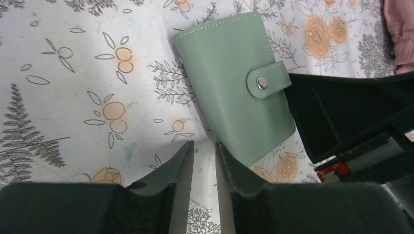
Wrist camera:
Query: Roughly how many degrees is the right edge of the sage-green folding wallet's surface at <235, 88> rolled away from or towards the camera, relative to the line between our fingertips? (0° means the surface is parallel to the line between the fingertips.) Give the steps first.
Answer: Normal (right, down, forward): [0.47, -0.04, -0.88]
Line between the fingertips: [1.00, 0.00, 0.00]
Result: 28 degrees away.
